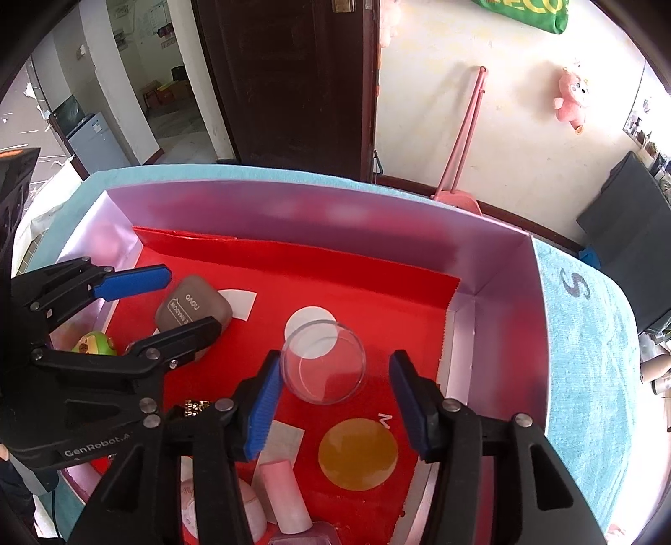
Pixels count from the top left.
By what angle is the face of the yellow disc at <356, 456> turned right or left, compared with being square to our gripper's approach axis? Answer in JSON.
{"direction": "left", "degrees": 6}
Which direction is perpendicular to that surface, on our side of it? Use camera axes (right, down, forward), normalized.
x=-0.07, y=-0.48, z=-0.87
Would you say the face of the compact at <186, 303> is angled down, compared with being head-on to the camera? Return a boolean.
False
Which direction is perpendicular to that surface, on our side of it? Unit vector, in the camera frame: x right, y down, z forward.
x=-0.03, y=-0.48, z=-0.88
